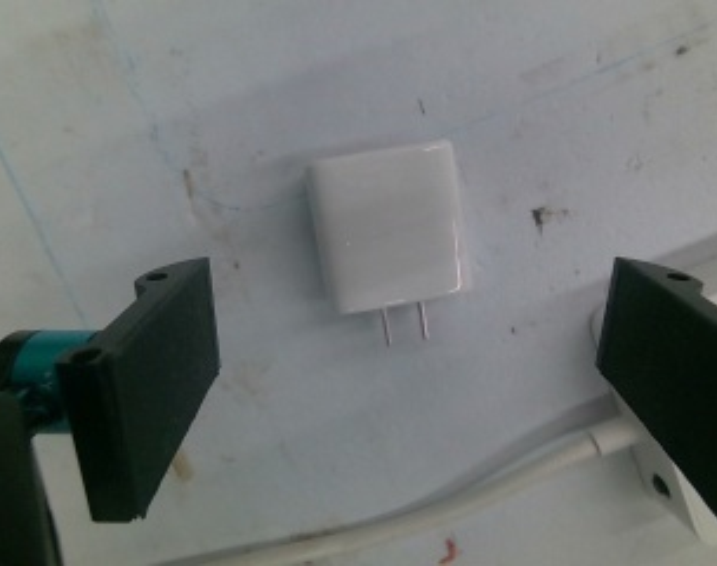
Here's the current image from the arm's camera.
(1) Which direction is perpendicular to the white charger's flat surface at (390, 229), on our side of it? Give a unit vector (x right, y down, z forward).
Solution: x=0.02, y=0.15, z=-0.99
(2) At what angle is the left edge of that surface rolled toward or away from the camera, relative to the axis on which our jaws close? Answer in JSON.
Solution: {"direction": "toward", "degrees": 1}
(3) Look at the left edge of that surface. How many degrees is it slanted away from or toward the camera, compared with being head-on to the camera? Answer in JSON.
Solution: {"direction": "toward", "degrees": 4}
